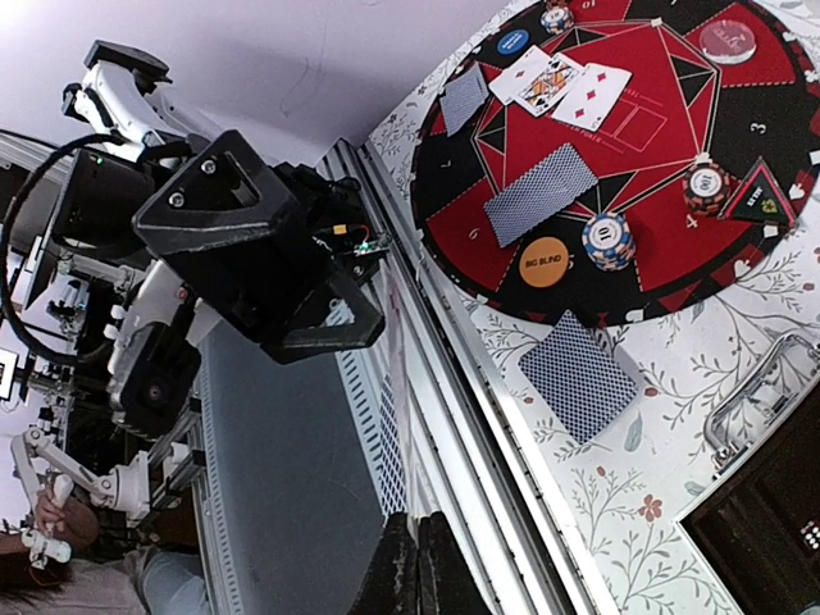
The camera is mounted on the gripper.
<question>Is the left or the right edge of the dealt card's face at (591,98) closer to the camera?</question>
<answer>Right</answer>
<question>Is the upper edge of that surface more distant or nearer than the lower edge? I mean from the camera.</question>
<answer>More distant</answer>
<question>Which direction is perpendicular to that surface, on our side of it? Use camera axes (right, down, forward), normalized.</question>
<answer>(-0.64, -0.30, -0.71)</answer>
